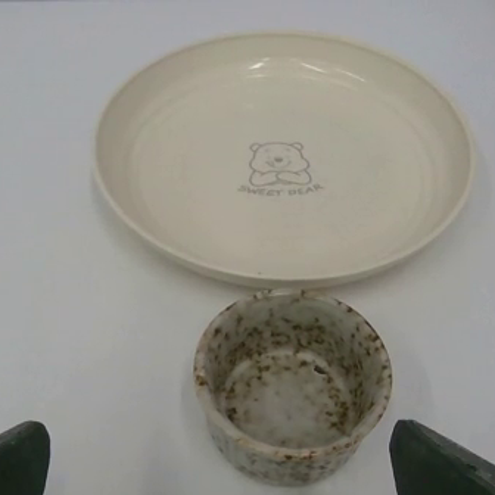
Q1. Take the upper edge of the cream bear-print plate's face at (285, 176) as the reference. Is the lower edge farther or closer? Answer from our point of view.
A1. closer

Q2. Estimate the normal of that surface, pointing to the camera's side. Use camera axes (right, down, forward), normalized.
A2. (0.00, -0.67, -0.74)

